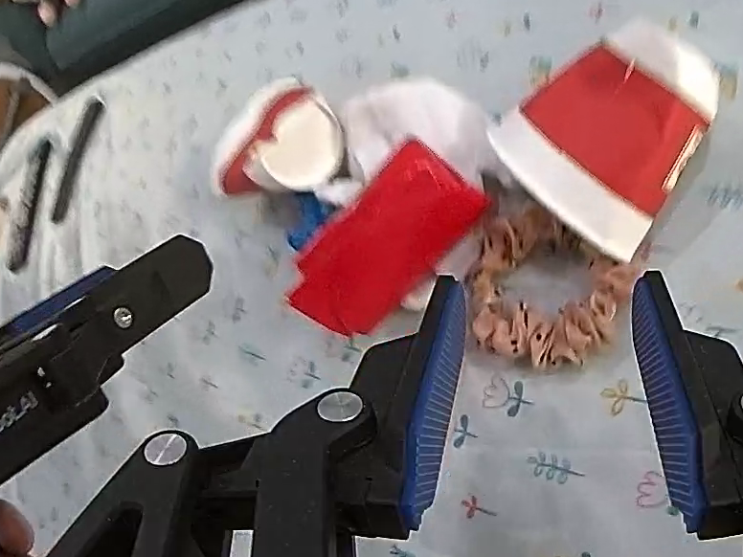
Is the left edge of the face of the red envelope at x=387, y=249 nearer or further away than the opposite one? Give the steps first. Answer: Normal (right, down, forward): (0.28, 0.41, -0.87)
Result: nearer
